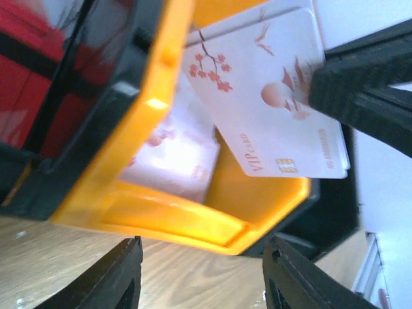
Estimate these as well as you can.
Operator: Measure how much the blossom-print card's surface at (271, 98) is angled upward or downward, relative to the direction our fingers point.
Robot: Downward by 30°
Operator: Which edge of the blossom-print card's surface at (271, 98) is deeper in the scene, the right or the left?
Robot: The left edge
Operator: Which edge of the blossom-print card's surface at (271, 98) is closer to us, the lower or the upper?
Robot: The upper edge
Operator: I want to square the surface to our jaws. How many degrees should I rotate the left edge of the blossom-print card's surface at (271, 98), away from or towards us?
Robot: Turn it towards us by 21°
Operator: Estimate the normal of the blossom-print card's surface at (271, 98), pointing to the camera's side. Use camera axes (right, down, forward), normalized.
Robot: [-0.35, 0.76, -0.55]
